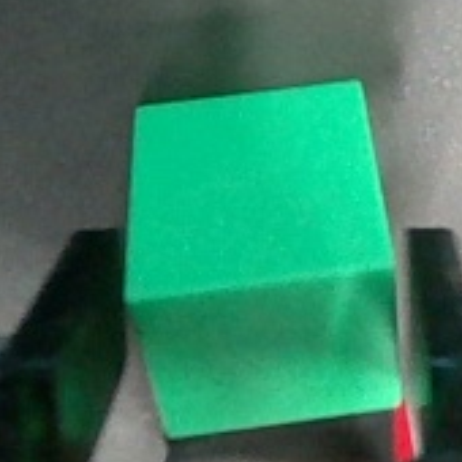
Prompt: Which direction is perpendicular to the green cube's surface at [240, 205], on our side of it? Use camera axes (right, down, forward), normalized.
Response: x=-0.11, y=-0.61, z=-0.78

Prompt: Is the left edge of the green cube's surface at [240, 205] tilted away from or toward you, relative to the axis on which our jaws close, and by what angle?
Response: Away by 2°

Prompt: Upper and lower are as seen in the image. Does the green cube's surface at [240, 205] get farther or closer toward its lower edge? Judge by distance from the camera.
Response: Closer

